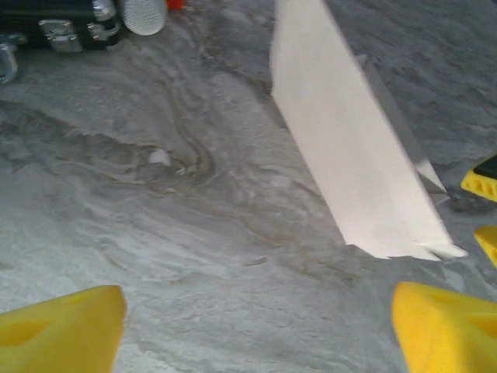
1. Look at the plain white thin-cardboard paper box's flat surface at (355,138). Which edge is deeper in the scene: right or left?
Left.
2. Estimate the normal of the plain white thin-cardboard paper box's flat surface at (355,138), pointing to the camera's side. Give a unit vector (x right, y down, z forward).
[-0.92, 0.38, -0.08]
